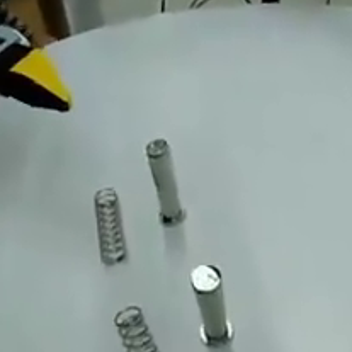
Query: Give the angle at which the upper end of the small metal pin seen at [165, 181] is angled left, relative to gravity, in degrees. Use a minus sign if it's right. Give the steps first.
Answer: Ends: upper [156, 139]; lower [174, 224]
Axis, lower to upper (right, down, forward): x=-0.13, y=-0.70, z=-0.70
Up: x=-0.13, y=-0.72, z=-0.68
Result: 0
